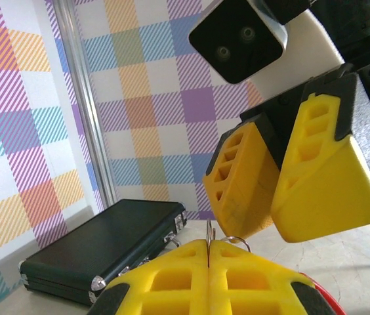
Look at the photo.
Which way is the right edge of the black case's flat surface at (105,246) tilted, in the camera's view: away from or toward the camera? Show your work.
Normal (right, down, forward): (-0.13, -0.96, -0.23)
Result: Toward the camera.
